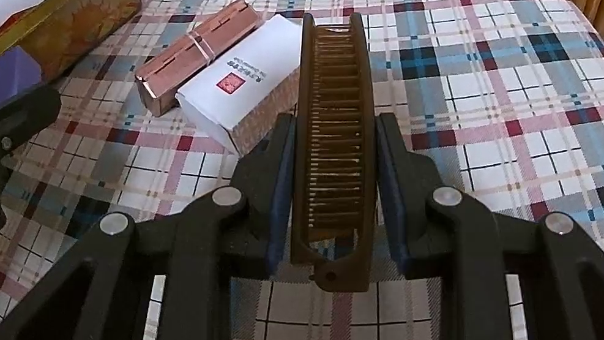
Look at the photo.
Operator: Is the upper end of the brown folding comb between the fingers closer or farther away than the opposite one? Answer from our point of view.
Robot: farther away
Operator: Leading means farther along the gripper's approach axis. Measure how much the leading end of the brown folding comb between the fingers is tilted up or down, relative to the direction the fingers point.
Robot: up by 33 degrees
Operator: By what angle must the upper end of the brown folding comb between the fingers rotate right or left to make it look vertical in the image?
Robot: 0 degrees
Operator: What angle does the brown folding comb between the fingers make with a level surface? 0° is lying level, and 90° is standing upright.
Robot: 9 degrees
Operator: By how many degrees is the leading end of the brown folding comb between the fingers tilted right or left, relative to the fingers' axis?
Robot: 0 degrees
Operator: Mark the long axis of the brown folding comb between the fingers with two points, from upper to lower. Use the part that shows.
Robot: x=335, y=14 and x=337, y=292
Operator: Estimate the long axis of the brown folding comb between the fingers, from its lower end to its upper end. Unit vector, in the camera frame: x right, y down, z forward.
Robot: [0.04, -0.94, 0.35]
